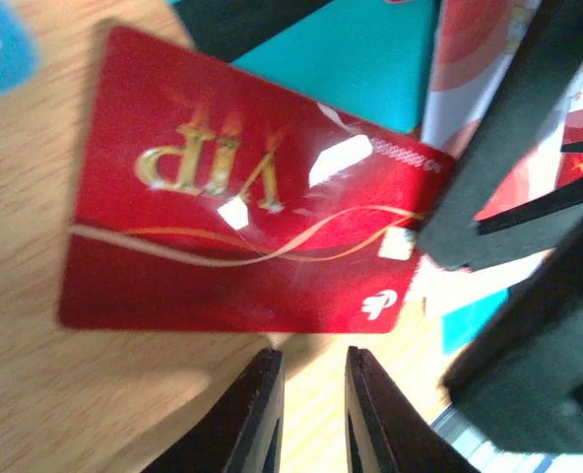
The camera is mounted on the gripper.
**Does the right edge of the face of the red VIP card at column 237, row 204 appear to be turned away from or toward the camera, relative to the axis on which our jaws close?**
away from the camera

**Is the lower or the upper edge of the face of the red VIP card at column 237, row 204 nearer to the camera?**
the upper edge

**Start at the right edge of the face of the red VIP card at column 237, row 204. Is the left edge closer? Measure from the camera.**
yes

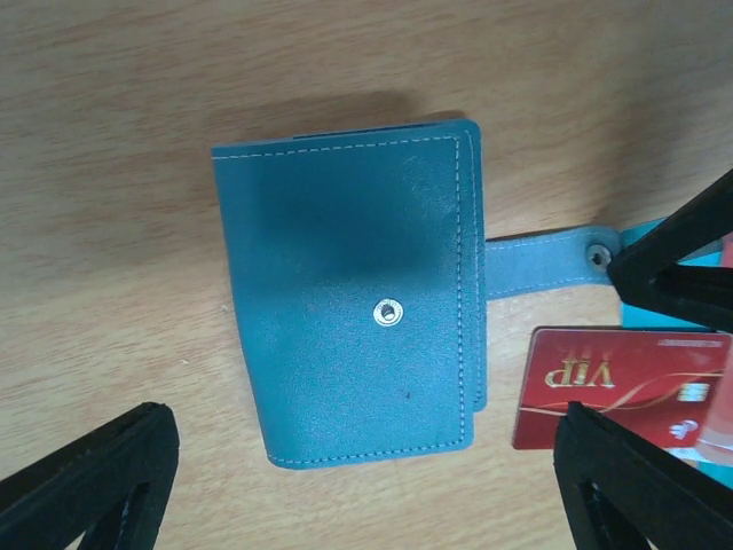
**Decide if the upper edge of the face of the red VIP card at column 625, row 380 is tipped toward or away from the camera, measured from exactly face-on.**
toward the camera

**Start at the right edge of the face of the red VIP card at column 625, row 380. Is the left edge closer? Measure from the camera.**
yes

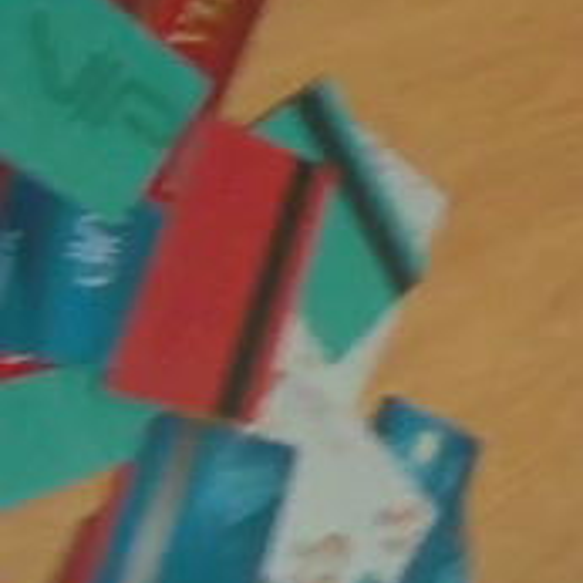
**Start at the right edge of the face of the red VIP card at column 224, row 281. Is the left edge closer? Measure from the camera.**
yes

